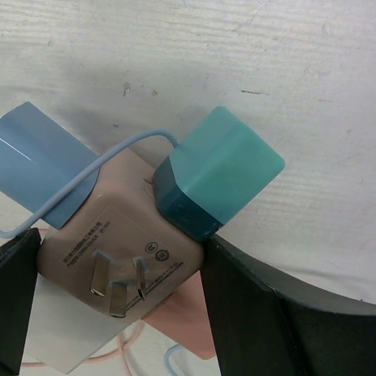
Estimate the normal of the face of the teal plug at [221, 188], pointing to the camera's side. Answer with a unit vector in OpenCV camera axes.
[0.15, 0.38, -0.91]

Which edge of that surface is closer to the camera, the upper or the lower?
Upper.

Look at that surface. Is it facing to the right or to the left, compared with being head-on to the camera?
Right.

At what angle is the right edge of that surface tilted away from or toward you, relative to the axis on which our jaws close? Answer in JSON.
{"direction": "toward", "degrees": 2}

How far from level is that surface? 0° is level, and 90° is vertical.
9°.

